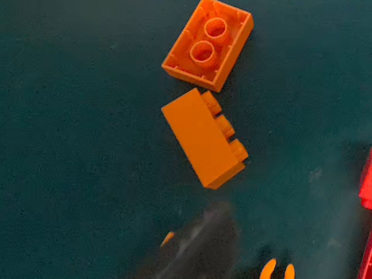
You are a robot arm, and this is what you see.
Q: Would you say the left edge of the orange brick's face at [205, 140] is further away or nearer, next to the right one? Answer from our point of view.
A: further away
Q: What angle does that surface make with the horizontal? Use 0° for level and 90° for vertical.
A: 1°
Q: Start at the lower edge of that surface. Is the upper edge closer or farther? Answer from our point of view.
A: farther
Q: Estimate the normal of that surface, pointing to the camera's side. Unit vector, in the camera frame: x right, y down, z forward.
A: (-0.23, -0.14, -0.96)
